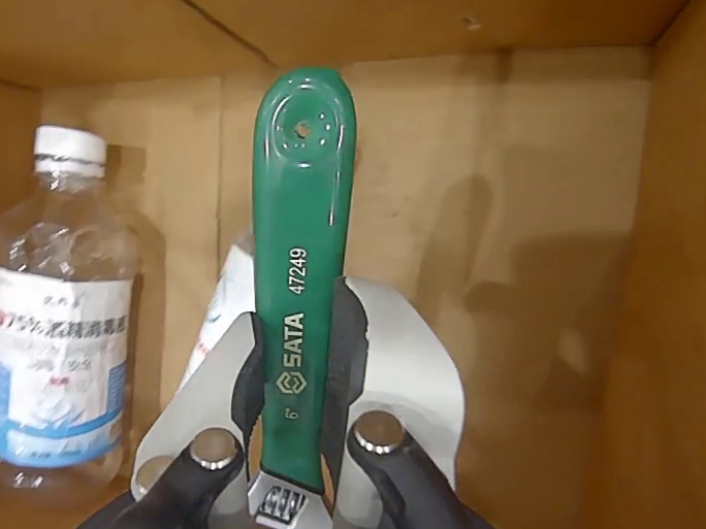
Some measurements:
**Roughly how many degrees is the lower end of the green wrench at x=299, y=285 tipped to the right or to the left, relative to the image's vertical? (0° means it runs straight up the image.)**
3° left

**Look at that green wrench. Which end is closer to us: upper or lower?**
upper

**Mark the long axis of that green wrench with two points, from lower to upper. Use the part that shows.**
x=288, y=493 and x=308, y=67

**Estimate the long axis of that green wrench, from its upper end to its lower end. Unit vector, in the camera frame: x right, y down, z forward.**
x=-0.09, y=0.94, z=0.33

